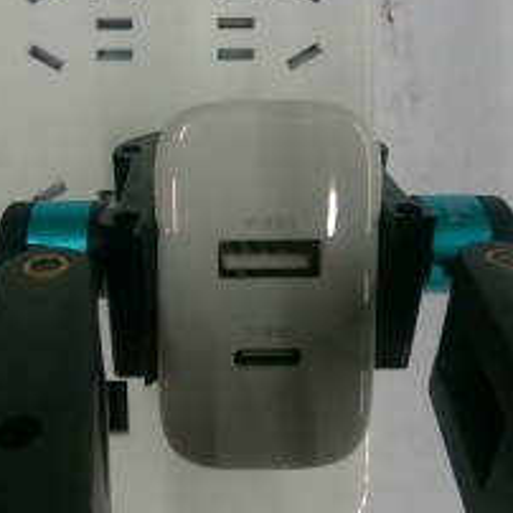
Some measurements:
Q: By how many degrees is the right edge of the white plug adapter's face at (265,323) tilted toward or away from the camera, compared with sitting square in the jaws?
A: 1 degree toward the camera
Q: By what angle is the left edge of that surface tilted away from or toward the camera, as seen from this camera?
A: 6 degrees toward the camera
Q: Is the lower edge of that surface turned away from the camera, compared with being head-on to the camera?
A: yes
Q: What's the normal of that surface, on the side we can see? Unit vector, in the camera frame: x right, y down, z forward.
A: (0.09, 0.22, -0.97)
